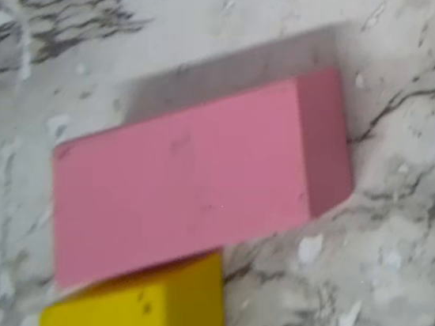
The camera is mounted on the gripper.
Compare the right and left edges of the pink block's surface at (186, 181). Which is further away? Left.
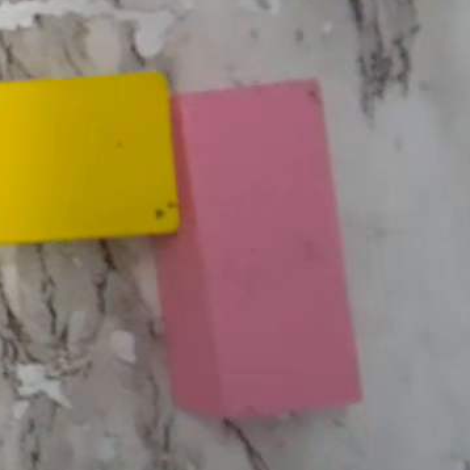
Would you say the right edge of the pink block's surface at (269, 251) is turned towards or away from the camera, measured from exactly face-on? Away.
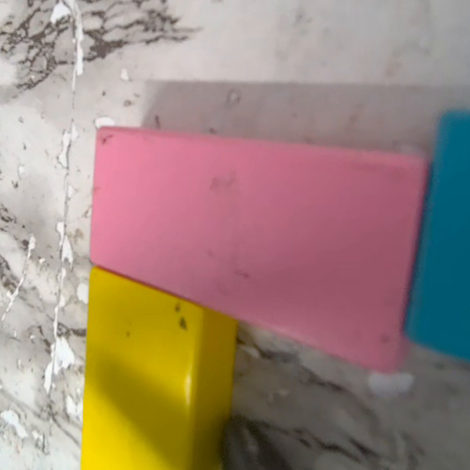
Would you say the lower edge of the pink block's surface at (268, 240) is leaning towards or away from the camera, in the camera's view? Away.
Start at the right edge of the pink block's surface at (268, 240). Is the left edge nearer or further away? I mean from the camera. Further away.
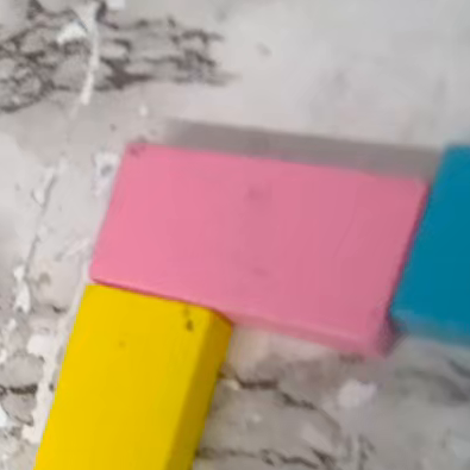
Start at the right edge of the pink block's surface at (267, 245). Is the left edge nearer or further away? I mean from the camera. Further away.
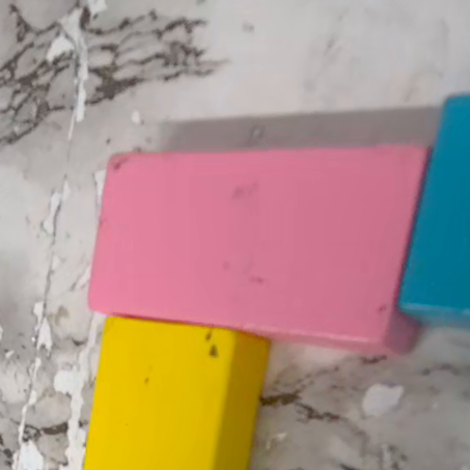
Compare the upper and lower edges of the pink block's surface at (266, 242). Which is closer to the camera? Lower.
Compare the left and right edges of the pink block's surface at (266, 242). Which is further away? Left.
